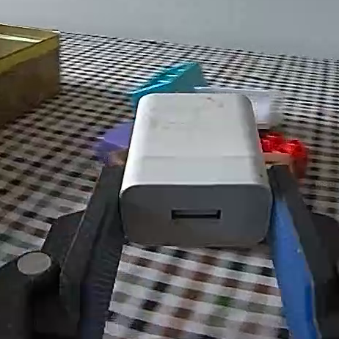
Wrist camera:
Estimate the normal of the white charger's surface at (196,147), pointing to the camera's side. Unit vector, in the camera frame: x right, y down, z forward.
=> (-0.02, -0.76, -0.65)
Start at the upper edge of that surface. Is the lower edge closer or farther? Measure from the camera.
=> Closer
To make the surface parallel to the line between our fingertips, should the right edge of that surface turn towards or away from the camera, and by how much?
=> 0°
